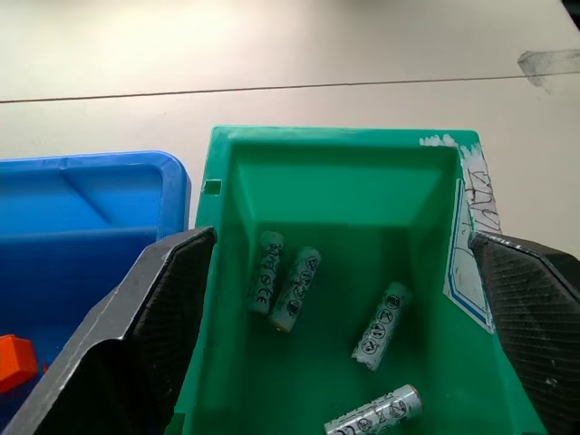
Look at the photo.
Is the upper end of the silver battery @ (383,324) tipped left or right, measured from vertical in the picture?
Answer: Right.
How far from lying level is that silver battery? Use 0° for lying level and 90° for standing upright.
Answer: 3°.
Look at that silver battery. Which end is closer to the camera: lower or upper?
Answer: Lower.
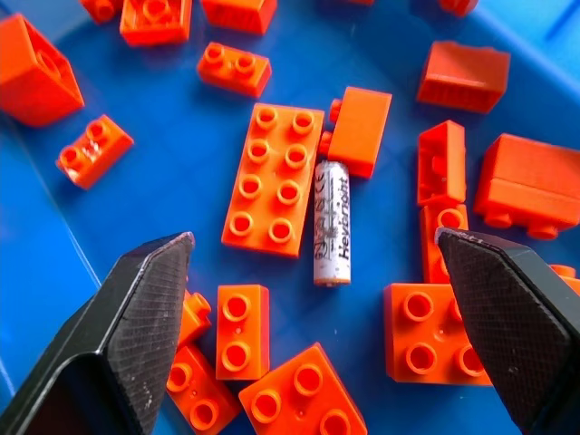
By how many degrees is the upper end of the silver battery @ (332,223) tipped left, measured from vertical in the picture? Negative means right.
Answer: -1
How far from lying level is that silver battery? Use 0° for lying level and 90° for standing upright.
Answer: 1°.
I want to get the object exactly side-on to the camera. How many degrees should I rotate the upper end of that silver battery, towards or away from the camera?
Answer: Turn it towards the camera by 17°.
